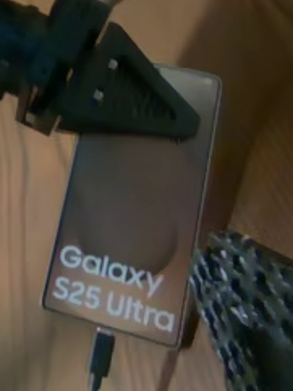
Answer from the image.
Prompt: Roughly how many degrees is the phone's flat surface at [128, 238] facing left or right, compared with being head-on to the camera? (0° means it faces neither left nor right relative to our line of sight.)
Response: Right by 9 degrees.

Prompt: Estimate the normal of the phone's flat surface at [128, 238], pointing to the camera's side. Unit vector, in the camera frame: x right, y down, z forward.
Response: [0.18, -0.16, -0.97]

